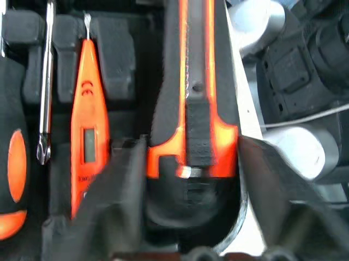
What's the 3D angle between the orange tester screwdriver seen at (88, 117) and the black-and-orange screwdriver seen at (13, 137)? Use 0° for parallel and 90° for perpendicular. 7 degrees.
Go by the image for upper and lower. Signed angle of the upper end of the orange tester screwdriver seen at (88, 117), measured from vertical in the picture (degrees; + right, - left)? 1
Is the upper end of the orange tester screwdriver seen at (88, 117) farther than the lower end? Yes.
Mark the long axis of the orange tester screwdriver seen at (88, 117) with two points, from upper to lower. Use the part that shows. (91, 14) and (86, 216)
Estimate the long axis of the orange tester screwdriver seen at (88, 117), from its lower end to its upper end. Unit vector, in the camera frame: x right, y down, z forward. [-0.10, -0.95, 0.31]
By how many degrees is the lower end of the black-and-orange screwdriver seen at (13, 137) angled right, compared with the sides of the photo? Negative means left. 2
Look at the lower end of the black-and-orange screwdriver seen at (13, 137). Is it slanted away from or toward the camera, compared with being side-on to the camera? Toward.
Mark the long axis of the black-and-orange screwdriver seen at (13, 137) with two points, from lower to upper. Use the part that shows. (15, 236) and (10, 39)
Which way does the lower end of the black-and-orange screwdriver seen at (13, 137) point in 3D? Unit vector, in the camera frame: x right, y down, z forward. [0.22, 0.94, -0.25]
